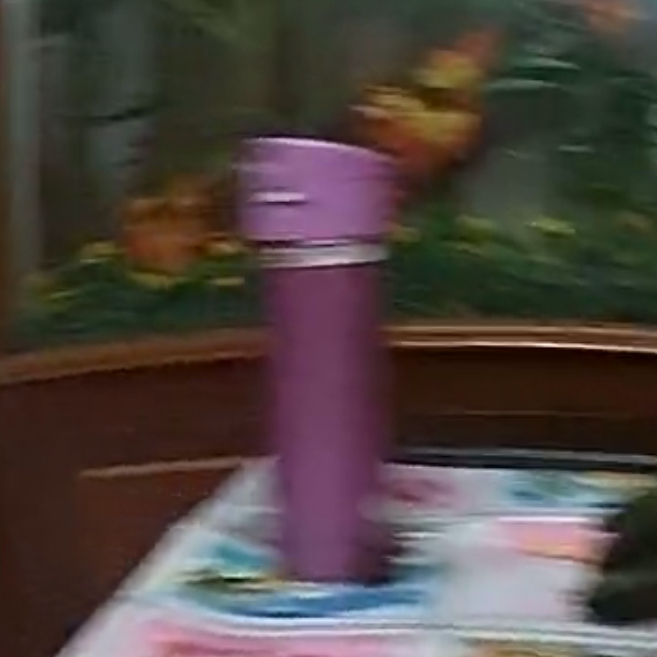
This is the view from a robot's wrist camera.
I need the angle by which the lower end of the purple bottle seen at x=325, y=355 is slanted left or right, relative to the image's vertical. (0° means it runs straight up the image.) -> right by 1 degree
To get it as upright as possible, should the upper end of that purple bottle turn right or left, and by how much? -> turn it right by 2 degrees
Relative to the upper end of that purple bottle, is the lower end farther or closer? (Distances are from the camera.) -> farther
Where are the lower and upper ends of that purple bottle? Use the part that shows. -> x=333, y=582 and x=325, y=130
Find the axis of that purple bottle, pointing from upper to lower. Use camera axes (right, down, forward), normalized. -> (0.05, 0.98, 0.18)
